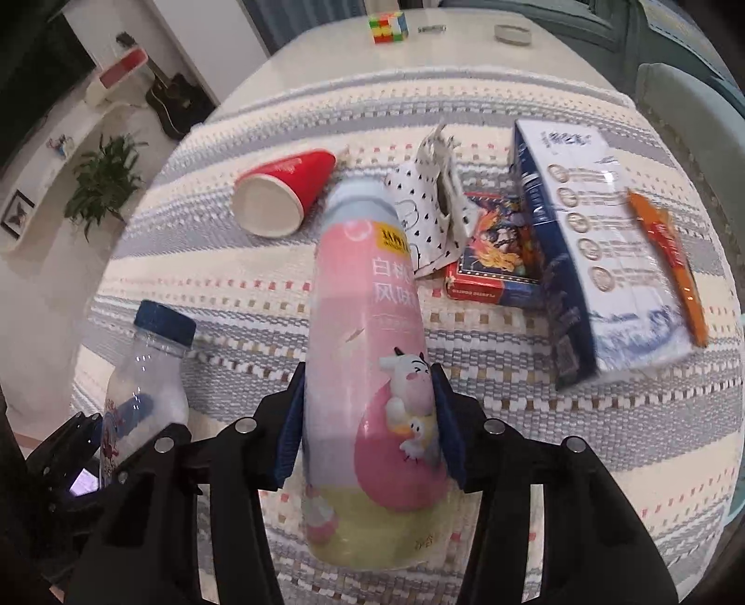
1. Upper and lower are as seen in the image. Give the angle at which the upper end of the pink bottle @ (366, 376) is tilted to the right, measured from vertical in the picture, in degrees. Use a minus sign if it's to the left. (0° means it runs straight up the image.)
-2
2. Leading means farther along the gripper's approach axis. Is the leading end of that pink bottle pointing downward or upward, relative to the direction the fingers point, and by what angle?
45° up
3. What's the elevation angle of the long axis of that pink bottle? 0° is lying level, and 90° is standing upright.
6°
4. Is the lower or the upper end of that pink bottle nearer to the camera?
lower
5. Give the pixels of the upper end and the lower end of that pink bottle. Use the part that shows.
(362, 179) and (372, 569)
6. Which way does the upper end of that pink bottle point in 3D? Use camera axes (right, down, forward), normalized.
[-0.03, -0.86, 0.50]
